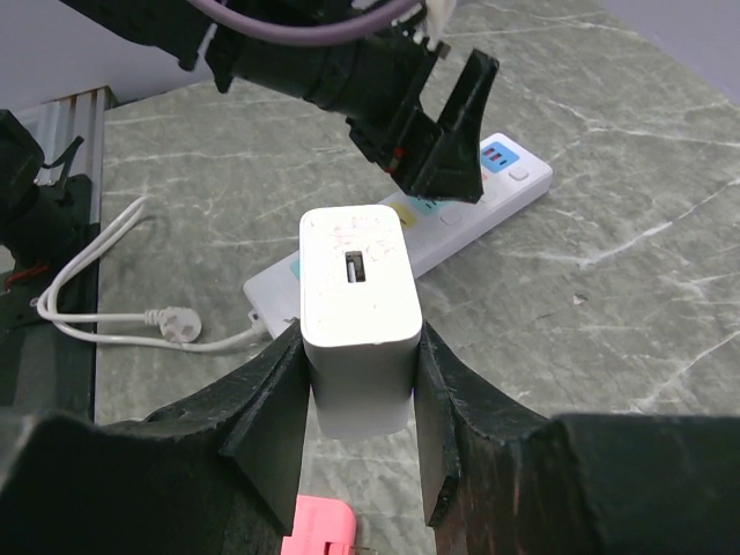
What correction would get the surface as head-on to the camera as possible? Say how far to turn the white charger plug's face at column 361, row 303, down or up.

Turn it 38° down

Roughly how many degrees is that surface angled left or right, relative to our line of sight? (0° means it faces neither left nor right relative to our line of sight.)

1° left

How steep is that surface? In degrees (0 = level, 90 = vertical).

10°

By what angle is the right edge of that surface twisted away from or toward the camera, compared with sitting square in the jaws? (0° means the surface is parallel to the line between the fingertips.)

1° away

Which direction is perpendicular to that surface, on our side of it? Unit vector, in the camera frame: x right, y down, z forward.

x=0.00, y=-0.66, z=-0.75

